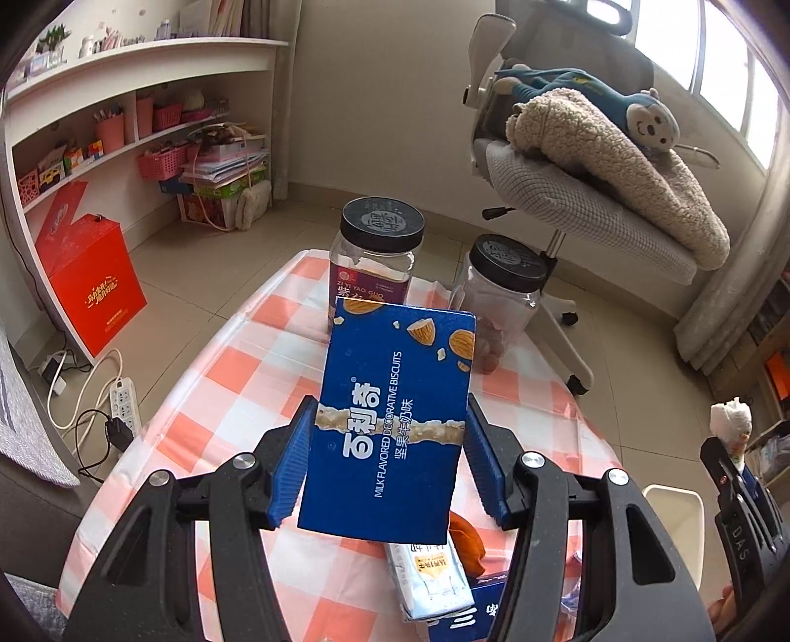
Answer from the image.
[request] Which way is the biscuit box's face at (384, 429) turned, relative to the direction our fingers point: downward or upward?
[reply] up
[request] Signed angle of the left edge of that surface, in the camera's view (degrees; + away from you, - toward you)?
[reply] -1
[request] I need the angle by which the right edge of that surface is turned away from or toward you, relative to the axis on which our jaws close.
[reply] 1° away
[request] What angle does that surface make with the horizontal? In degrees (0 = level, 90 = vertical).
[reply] 27°
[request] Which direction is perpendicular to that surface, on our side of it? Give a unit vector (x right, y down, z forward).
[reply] x=0.05, y=-0.32, z=-0.95
